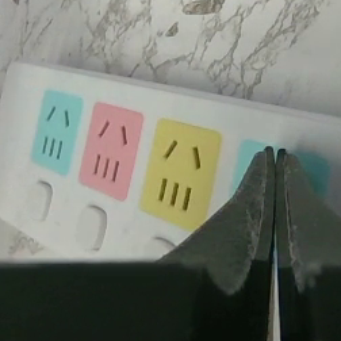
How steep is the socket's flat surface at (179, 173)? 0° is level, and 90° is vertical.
0 degrees
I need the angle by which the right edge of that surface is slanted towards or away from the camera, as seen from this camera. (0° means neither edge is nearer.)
towards the camera by 48 degrees
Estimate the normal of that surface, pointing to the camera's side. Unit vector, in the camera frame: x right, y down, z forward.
(-0.75, -0.06, -0.66)
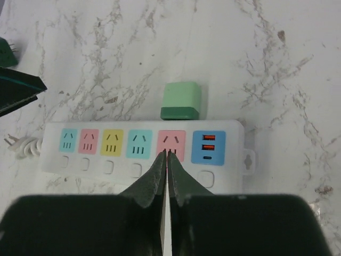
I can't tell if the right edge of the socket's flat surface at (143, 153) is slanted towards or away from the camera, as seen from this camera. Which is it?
towards the camera
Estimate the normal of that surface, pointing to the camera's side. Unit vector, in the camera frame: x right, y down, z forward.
(-0.43, -0.20, -0.88)
